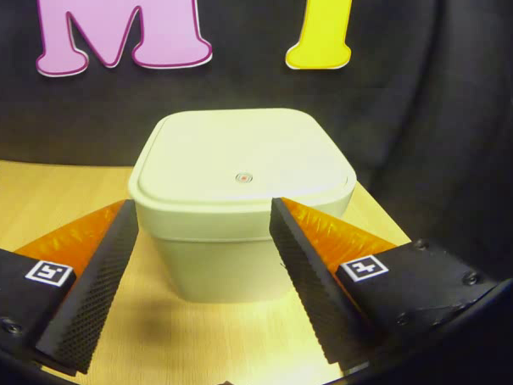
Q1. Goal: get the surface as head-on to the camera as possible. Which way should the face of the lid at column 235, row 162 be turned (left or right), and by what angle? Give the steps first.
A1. Normal (right, down, forward): x=0.06, y=-0.73, z=-0.68
Result: turn it left by 1°

